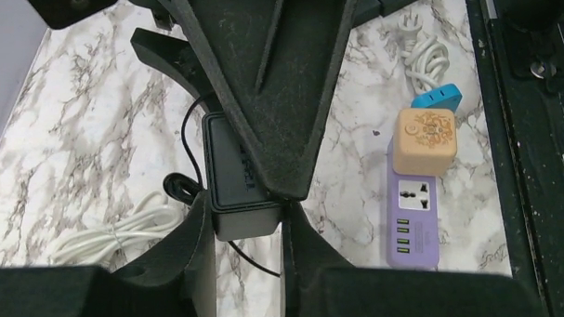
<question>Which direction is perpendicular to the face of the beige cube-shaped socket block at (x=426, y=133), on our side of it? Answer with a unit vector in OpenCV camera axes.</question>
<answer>[-0.18, -0.41, -0.89]</answer>
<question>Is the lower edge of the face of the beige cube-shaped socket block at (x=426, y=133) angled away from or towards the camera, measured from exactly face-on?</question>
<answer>Towards the camera.</answer>
